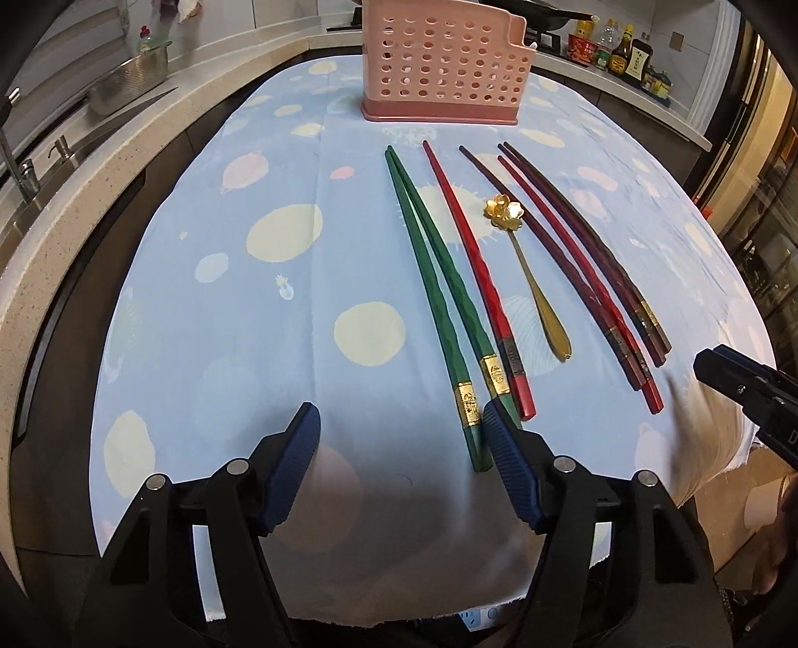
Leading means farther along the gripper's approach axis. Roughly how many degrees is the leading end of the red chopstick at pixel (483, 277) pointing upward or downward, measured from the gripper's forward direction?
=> upward by 45 deg
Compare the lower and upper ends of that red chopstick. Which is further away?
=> the upper end
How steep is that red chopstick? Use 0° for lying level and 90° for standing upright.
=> 0 deg
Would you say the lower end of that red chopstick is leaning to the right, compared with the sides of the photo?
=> yep
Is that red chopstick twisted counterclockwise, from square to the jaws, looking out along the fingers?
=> yep
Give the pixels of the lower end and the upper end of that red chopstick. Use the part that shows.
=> (529, 419) and (423, 141)
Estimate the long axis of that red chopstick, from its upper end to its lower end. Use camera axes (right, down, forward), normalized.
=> (0.15, 0.86, -0.48)
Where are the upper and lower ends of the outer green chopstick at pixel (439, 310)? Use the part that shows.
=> (386, 151) and (484, 471)
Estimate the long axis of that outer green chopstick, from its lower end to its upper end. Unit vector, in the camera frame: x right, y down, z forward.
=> (-0.19, -0.85, 0.49)
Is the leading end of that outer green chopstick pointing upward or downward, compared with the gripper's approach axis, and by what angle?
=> upward by 45 deg
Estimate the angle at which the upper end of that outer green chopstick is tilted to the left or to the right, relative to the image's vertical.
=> to the left by 17 deg
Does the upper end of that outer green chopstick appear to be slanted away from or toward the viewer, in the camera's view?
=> away from the viewer
